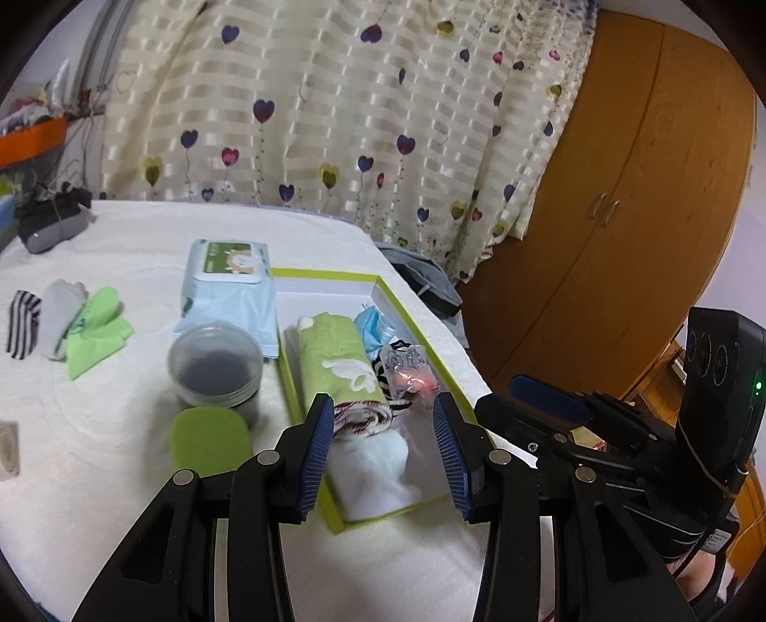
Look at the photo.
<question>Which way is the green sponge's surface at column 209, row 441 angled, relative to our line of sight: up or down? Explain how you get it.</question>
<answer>Normal (right, down, forward): (0.36, -0.75, -0.55)
Result: up</answer>
